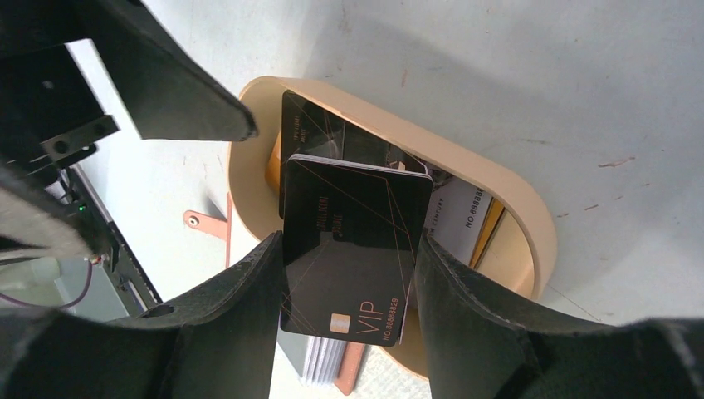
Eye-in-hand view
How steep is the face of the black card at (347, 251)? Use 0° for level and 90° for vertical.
35 deg

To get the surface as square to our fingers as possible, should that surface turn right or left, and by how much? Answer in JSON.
{"turn": "right", "degrees": 5}

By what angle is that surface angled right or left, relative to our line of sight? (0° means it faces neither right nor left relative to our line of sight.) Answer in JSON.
{"direction": "left", "degrees": 6}

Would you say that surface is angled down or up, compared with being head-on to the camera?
down

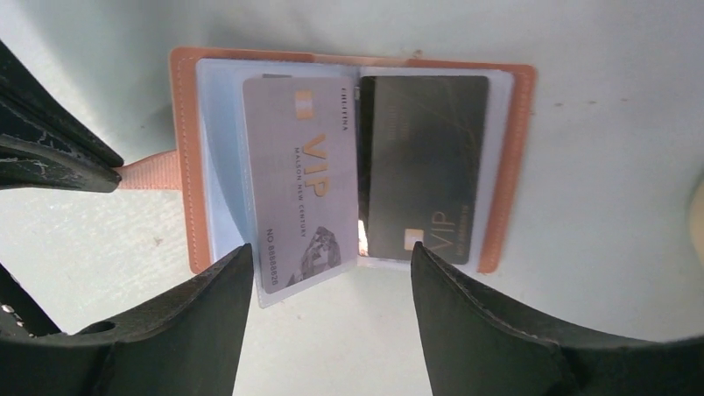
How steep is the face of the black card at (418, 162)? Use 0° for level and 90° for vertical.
2 deg

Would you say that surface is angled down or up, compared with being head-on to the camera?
down

